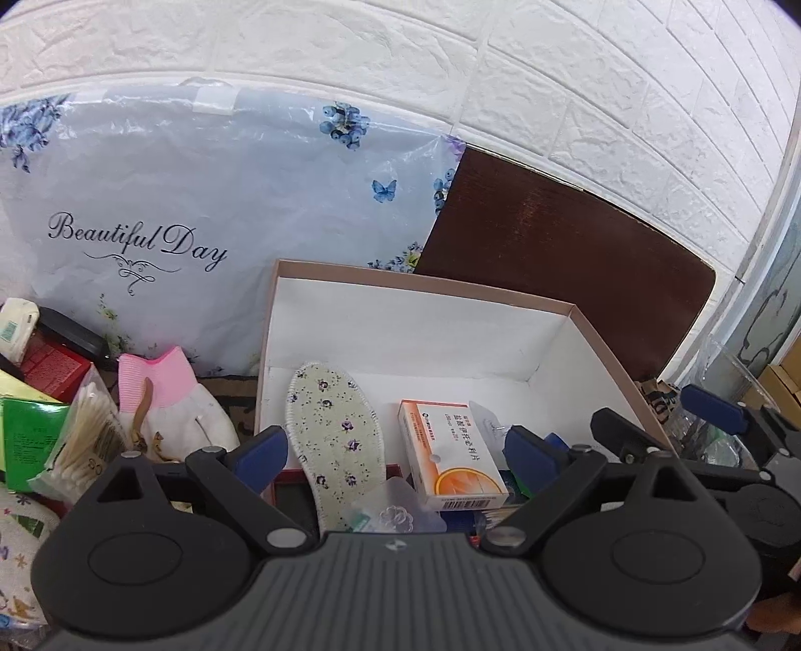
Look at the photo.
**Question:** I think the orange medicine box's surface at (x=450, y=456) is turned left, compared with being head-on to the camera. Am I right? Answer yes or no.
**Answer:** No.

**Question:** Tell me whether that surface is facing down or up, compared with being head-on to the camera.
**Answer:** Up.

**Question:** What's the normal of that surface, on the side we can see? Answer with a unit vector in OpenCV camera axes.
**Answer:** x=0.21, y=-0.90, z=-0.39

